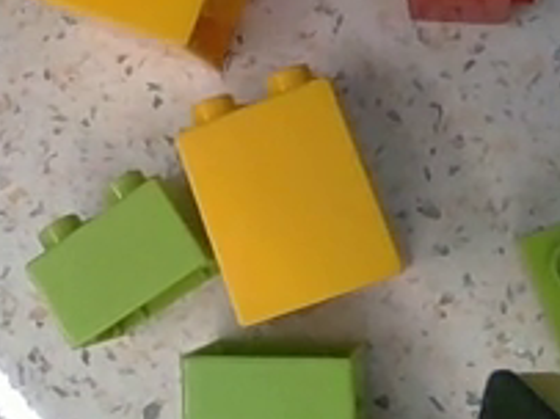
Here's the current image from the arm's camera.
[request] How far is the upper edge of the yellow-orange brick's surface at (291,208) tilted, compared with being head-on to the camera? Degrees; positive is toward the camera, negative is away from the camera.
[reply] -1
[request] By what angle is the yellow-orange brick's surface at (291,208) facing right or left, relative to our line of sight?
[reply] 8 degrees left
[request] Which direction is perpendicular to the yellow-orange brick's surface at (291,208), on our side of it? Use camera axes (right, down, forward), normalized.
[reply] (-0.15, -0.02, -0.99)
